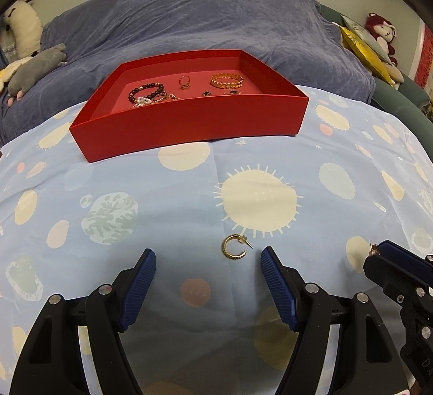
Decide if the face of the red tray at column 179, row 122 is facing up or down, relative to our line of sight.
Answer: down
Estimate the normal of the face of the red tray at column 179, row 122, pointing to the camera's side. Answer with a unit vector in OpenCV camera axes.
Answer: [0.18, 0.82, -0.54]
